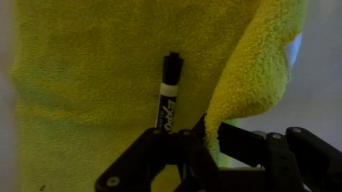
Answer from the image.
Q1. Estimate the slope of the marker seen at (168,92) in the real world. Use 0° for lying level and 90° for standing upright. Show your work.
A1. Ends: upper (174,52); lower (162,131)
Axis, lower to upper (right, down, forward): [0.15, -0.96, -0.25]
Up: [-0.15, 0.35, -0.93]
Result: 7°

